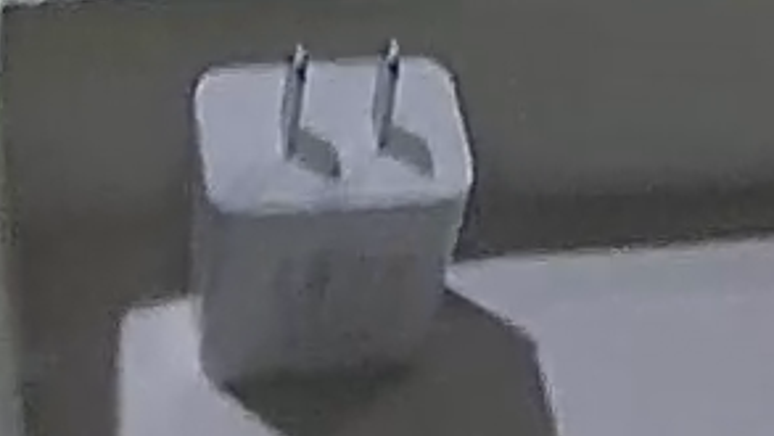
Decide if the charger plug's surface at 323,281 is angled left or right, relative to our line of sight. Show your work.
Normal (right, down, forward): (0.18, 0.81, -0.56)
Result: right
